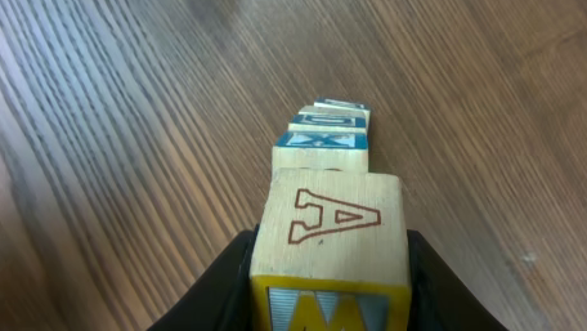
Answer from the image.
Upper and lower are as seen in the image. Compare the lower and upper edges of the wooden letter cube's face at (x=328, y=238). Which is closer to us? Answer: Lower
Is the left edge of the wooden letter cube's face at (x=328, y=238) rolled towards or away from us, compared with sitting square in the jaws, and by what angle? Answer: 0°
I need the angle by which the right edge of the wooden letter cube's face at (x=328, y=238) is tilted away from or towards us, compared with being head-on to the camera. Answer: 0°
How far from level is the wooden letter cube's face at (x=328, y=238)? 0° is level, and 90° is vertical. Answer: 58°
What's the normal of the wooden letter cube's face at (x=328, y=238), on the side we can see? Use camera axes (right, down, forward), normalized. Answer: [-0.06, -0.70, -0.71]
